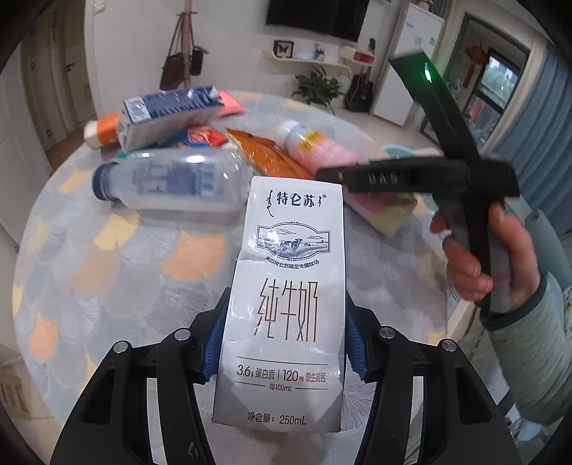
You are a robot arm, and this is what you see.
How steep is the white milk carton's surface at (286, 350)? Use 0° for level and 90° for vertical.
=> 5 deg.
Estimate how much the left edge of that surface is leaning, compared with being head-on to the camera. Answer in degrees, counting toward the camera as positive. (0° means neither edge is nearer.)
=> 3
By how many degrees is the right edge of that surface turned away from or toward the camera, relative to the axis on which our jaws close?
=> Away by 2 deg.
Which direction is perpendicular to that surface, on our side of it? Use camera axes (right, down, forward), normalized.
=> (0.05, -0.55, -0.84)
